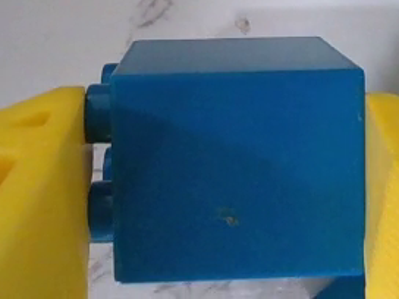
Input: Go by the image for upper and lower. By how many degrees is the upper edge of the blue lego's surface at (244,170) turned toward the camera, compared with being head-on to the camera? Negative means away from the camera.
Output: 21
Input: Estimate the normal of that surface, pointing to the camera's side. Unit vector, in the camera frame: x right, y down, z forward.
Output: x=-0.03, y=0.32, z=-0.95
